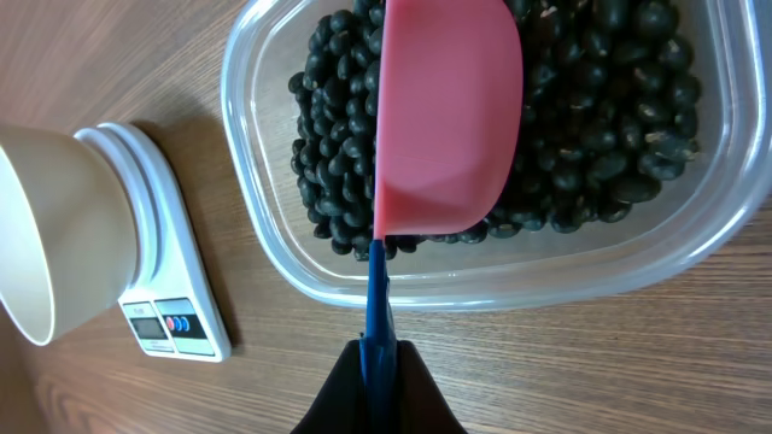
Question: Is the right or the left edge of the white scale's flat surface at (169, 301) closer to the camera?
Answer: Right.

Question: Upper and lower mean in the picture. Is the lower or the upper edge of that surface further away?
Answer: Lower.

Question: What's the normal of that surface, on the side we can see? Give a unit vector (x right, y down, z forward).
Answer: [-0.51, 0.31, -0.80]

